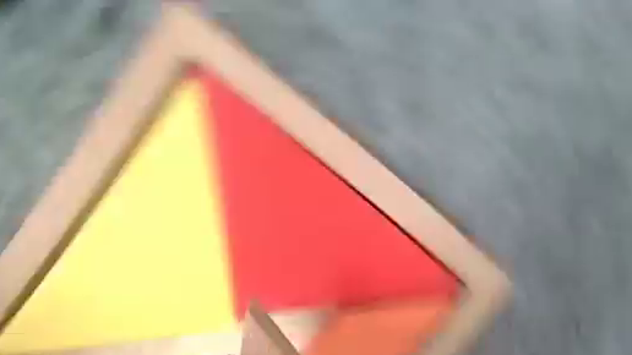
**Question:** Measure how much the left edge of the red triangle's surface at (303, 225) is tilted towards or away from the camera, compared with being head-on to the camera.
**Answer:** towards by 5 degrees

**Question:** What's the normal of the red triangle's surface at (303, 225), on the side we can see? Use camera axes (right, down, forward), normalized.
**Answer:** [0.12, 0.04, -0.99]

